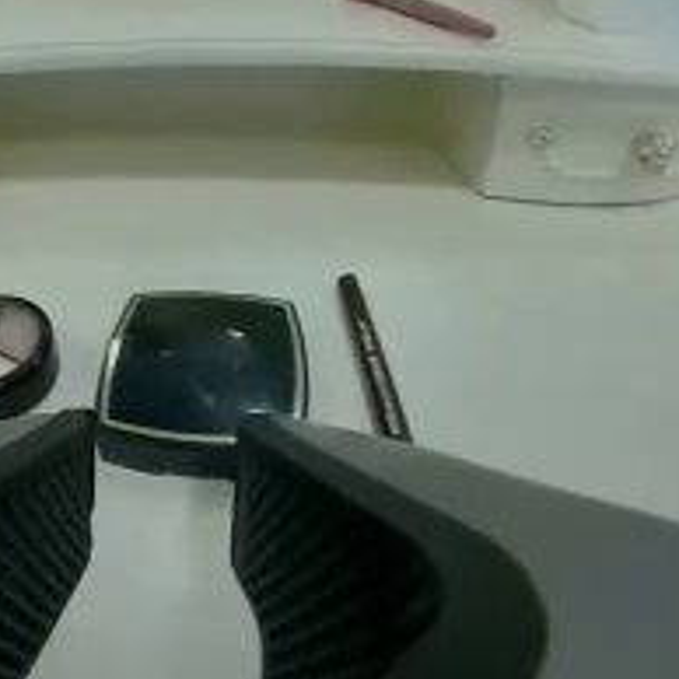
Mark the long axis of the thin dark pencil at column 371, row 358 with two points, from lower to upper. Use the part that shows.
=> column 397, row 444 and column 344, row 275
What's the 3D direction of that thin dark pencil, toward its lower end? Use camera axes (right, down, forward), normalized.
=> [0.20, 0.75, -0.63]
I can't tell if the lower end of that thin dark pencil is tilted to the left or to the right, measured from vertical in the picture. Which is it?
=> Right.
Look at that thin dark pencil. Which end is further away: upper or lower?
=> Upper.
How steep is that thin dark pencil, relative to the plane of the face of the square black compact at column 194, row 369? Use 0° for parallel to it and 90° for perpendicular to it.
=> 1 degree.
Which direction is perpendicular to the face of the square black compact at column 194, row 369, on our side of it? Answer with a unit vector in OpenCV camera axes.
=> [0.15, -0.67, -0.73]
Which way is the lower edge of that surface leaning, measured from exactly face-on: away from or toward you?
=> Toward.
